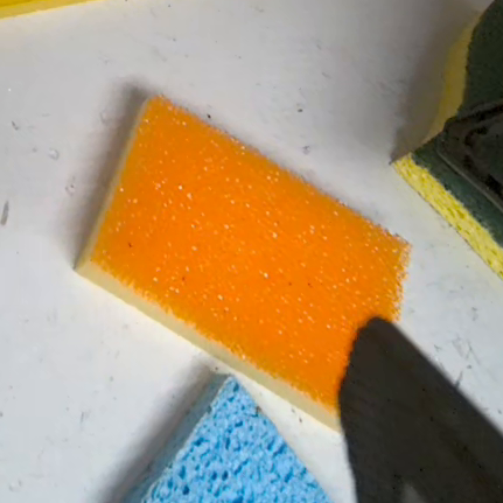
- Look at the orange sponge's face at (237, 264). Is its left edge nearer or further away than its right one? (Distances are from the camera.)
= nearer
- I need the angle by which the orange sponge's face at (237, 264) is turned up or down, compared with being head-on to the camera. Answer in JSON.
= {"direction": "up", "degrees": 11}
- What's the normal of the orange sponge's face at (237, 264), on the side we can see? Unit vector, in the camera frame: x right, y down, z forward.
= (0.47, -0.18, -0.86)
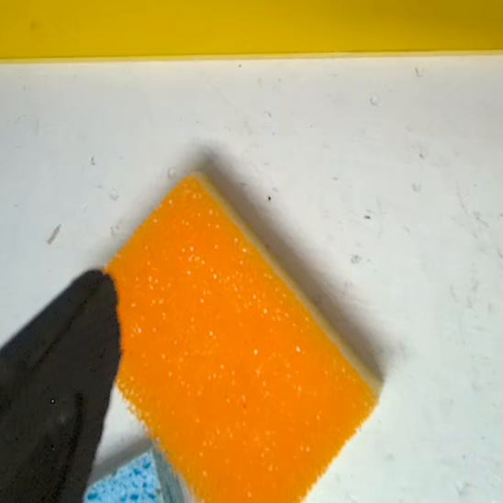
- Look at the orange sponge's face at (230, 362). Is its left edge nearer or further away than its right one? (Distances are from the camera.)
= further away
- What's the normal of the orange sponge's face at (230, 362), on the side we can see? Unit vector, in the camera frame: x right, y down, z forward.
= (-0.31, 0.08, -0.95)
